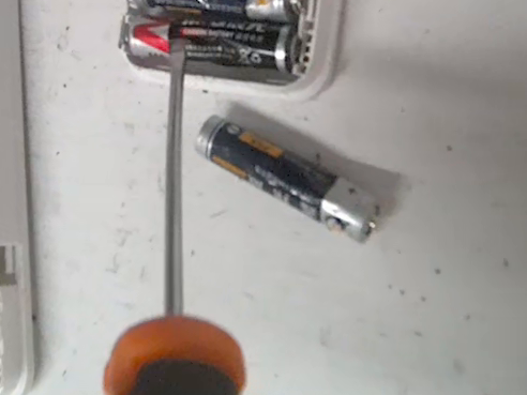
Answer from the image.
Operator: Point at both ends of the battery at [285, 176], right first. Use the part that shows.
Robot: [375, 224] and [199, 130]
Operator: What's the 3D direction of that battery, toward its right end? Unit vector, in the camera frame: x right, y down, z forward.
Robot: x=0.84, y=0.43, z=-0.34
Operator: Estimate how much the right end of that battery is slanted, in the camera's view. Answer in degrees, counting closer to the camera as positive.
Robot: 20
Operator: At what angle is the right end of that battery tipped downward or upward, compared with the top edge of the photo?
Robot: downward by 28 deg
